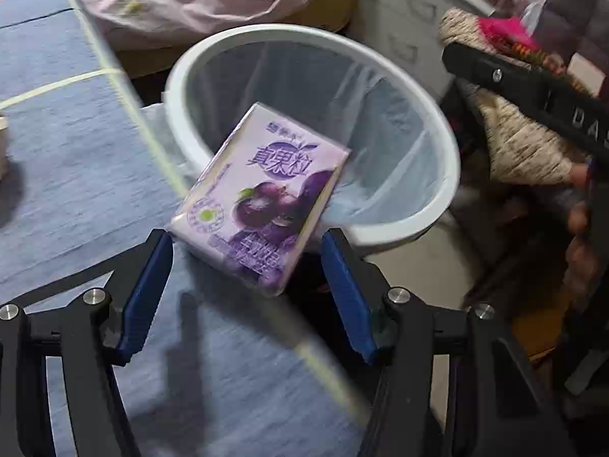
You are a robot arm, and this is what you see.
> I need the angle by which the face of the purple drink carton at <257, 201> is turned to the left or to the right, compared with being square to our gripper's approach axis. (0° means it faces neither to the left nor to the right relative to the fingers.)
Right by 5 degrees.
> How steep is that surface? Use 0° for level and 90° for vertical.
13 degrees.
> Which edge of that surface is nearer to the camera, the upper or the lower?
Lower.
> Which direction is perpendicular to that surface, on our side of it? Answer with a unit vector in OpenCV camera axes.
(0.24, -0.25, -0.94)
